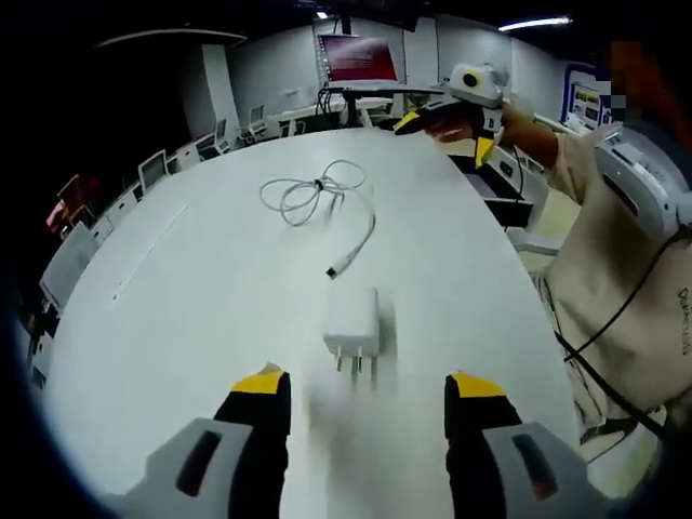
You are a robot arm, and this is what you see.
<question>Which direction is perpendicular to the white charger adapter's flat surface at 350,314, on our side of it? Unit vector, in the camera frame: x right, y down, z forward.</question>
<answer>x=-0.13, y=-0.72, z=-0.69</answer>
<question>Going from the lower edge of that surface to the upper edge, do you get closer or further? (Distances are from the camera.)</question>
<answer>further</answer>
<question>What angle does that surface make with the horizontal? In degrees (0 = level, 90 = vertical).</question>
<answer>1 deg</answer>
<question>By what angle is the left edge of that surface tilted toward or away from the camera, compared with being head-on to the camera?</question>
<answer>away from the camera by 8 deg</answer>
